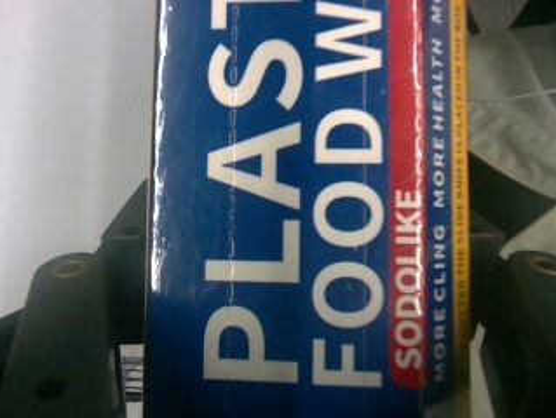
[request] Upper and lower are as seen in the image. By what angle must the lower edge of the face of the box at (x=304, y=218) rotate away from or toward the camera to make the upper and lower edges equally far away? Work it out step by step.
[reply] Normal (right, down, forward): x=-0.03, y=-0.09, z=-1.00
Result: turn it 4 deg away from the camera
